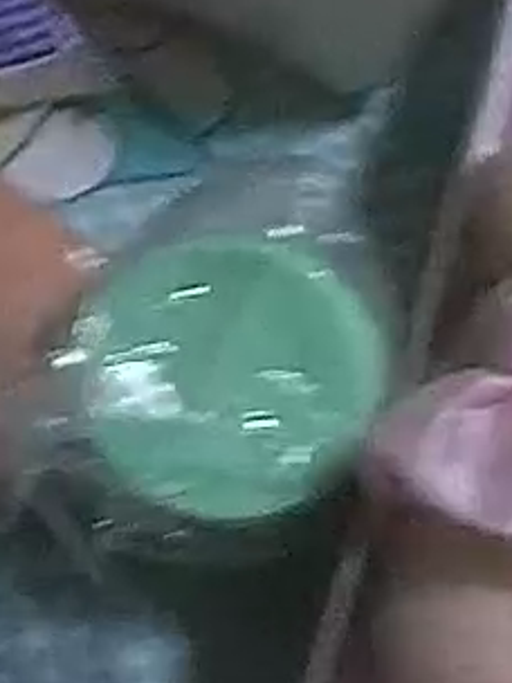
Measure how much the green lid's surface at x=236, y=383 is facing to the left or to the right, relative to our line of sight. Right by 13 deg
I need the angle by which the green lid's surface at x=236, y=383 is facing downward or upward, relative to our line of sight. Down by 3 deg
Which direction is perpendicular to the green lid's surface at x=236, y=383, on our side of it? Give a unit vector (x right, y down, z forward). (0.24, 0.02, -0.97)
